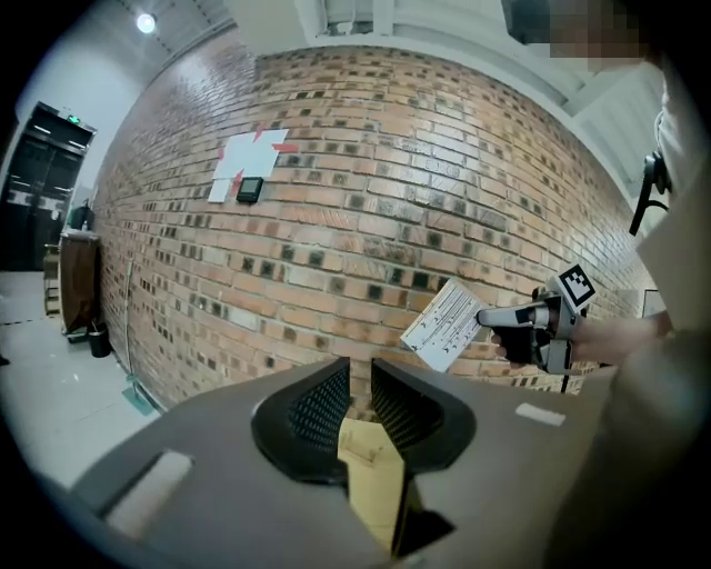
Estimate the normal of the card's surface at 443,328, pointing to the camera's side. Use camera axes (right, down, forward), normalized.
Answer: x=-0.39, y=-0.24, z=-0.89
